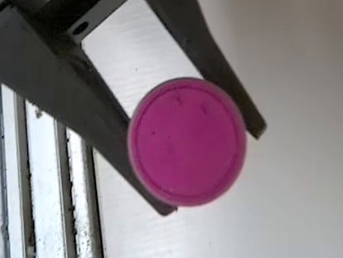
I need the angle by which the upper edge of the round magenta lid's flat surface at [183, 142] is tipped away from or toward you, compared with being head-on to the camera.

toward by 4 degrees

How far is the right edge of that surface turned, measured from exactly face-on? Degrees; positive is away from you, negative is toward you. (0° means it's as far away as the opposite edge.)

-2

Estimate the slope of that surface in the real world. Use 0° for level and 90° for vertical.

17 degrees

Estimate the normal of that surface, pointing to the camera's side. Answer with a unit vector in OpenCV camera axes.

(-0.05, 0.05, -1.00)

